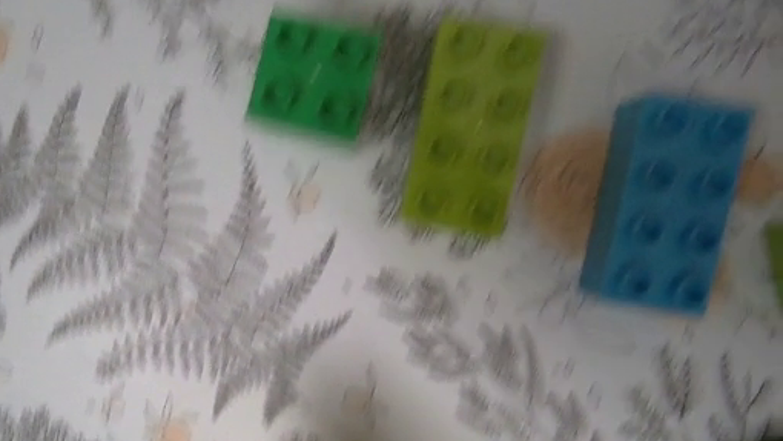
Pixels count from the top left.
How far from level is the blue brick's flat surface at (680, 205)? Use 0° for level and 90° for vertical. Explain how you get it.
Normal (right, down, forward): [0.00, 0.03, -1.00]
Up: [0.06, 0.03, -1.00]
Result: 4°

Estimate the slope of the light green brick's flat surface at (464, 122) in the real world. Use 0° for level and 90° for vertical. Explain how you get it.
Normal (right, down, forward): [0.08, 0.04, -1.00]
Up: [0.06, 0.03, -1.00]
Result: 1°

